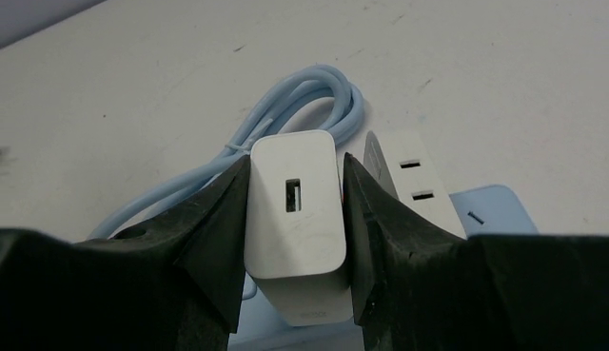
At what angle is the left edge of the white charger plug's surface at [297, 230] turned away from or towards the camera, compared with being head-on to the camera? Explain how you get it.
Normal (right, down, forward): [-0.03, -0.54, -0.84]
Result: 3° away from the camera

